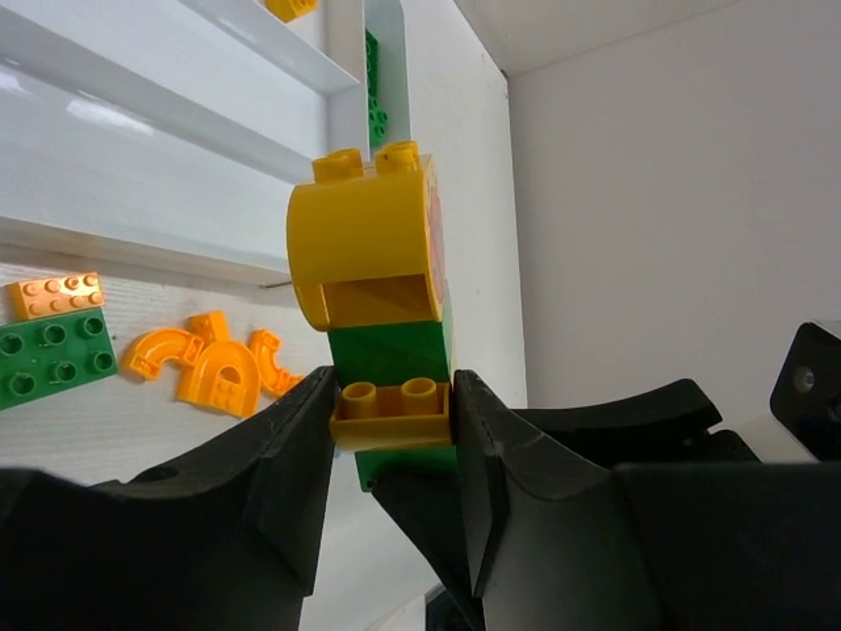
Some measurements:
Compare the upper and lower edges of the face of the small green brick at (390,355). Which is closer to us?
Upper
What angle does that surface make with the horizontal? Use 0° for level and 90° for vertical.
66 degrees
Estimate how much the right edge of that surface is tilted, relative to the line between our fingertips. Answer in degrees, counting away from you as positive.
2
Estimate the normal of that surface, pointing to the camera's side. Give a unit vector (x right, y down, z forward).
(0.02, 0.44, -0.90)
